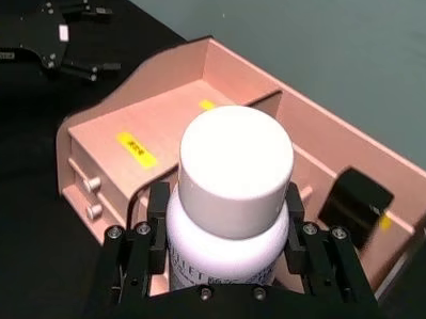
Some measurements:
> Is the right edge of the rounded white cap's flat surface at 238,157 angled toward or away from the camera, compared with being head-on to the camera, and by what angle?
5 degrees away
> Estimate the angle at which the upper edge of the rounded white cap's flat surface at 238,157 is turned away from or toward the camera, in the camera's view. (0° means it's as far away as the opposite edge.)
38 degrees away
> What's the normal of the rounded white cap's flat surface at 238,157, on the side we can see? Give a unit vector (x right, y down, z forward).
x=0.02, y=-0.61, z=-0.79
